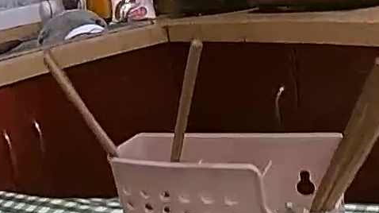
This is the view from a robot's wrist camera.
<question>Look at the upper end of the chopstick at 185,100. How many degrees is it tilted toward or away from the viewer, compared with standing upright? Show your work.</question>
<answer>Ends: upper 197,38; lower 174,162
Axis, lower to upper (right, down, forward): x=0.15, y=-0.81, z=-0.56
Up: x=-0.14, y=-0.96, z=-0.24
Result: 22 degrees toward the viewer</answer>
